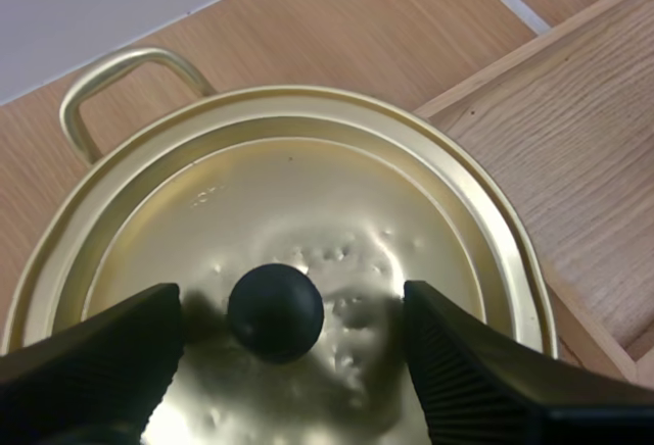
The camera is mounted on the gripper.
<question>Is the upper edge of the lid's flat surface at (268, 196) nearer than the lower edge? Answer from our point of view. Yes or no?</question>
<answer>No</answer>
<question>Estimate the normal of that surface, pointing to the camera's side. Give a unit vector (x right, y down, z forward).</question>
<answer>x=-0.02, y=-0.35, z=-0.93</answer>
